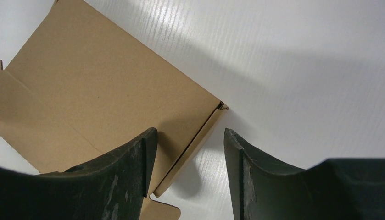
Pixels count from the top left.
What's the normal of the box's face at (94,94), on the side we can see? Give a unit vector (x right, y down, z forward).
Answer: x=-0.17, y=-0.05, z=-0.98
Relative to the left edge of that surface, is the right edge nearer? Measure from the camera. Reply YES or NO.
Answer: YES
